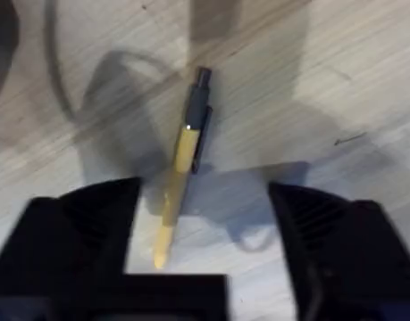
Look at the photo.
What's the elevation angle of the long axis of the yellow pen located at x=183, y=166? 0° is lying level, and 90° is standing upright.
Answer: 0 degrees
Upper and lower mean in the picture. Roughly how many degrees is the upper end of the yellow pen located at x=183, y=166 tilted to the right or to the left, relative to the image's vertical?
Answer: Right by 15 degrees
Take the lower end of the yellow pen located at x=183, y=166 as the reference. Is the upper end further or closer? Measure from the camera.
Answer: Closer
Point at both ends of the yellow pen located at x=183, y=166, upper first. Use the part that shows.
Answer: x=208, y=69 and x=156, y=267
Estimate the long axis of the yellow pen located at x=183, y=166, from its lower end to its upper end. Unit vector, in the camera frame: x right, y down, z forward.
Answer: (0.25, -0.84, -0.48)
